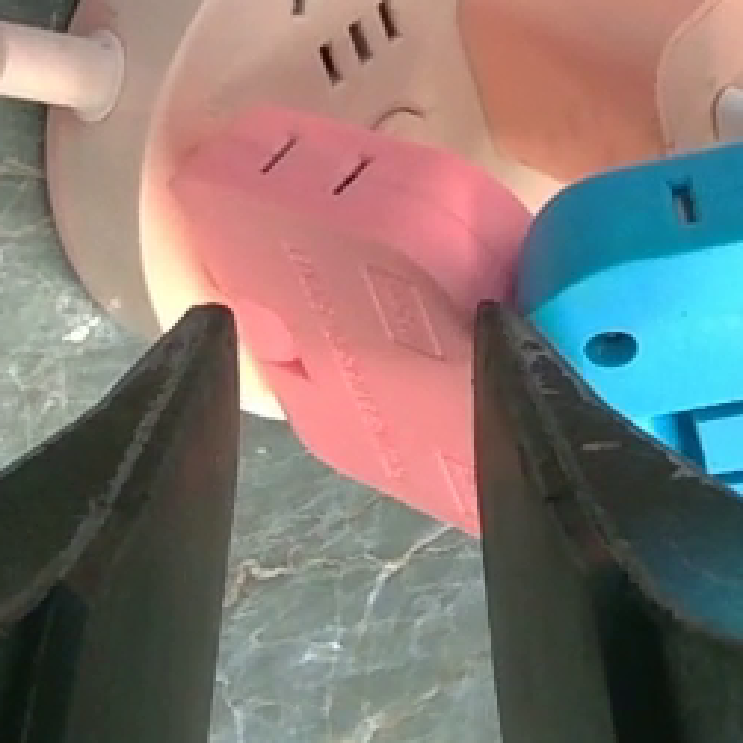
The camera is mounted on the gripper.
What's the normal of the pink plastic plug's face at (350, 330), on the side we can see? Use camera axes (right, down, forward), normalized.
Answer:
x=-0.62, y=0.62, z=-0.48
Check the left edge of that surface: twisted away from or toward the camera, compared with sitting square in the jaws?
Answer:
away
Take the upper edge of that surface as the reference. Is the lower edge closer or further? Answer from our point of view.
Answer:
further
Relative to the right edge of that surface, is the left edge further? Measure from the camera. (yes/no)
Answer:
yes
